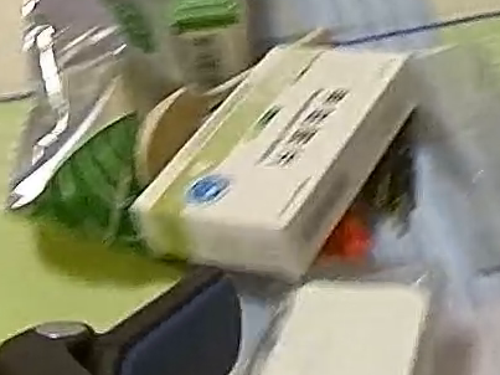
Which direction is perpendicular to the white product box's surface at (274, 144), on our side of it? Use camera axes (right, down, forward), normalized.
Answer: [-0.26, -0.78, -0.57]
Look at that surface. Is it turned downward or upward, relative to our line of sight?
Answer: up
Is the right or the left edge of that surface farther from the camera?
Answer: left
